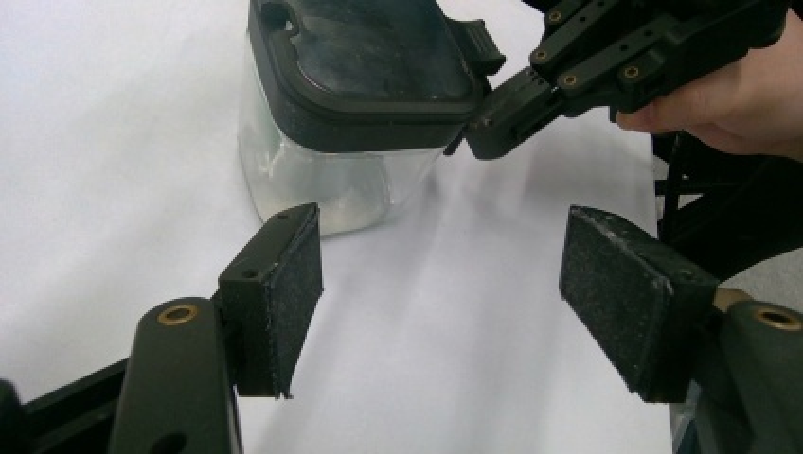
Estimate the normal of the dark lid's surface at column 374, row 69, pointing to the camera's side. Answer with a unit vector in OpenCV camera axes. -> [0.36, -0.44, -0.82]
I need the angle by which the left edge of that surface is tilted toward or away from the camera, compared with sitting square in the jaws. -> Toward by 21°.
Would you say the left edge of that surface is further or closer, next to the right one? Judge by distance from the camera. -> Closer.
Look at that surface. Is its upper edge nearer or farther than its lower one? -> Farther.
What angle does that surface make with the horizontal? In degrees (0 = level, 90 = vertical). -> 2°.
